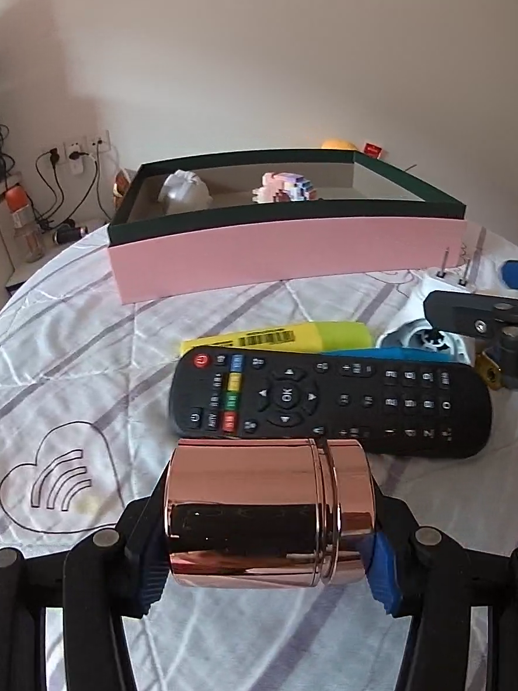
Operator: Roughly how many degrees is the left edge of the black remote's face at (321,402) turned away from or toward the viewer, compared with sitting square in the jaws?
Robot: Away from the viewer by 5 degrees
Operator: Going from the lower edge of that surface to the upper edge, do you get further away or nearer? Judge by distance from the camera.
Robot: Further away
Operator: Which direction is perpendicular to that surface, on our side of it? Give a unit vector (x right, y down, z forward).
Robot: [-0.09, -0.46, -0.88]
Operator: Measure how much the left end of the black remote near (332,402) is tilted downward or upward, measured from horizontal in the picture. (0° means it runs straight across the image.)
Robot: Upward by 5 degrees
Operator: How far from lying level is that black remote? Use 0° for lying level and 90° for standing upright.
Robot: 0 degrees
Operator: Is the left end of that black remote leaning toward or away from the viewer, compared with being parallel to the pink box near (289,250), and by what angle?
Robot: Away from the viewer by 12 degrees
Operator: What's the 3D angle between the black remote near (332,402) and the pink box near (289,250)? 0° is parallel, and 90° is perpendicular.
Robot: 20 degrees
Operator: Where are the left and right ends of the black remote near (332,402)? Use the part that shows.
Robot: (170,386) and (492,414)
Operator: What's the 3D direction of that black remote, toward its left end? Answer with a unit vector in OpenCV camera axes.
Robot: [-0.99, -0.08, 0.14]
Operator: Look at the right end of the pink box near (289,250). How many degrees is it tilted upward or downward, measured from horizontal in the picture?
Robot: Upward by 6 degrees
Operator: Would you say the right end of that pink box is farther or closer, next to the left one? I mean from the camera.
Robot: Farther
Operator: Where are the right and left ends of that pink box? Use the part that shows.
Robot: (467,243) and (112,278)
